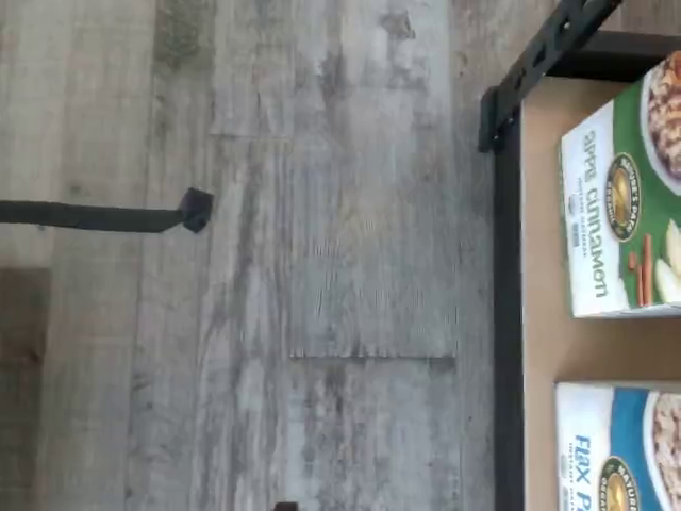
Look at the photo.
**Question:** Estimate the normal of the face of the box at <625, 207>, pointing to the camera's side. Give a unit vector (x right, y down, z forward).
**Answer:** x=-1.00, y=0.01, z=-0.10

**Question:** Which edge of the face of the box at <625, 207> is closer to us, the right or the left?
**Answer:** right

